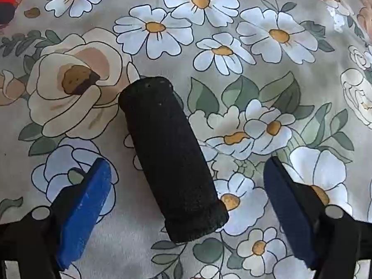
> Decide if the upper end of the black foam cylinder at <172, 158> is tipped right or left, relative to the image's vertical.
Left
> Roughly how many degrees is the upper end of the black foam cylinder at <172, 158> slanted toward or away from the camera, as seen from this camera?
Away from the camera by 5°
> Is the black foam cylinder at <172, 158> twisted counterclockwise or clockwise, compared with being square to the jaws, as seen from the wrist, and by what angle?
Counterclockwise by 24°
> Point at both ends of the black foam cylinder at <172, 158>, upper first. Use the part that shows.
<143, 77> and <202, 236>
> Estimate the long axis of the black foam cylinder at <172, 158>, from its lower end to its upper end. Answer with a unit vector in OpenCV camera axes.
[-0.35, -0.93, 0.13]
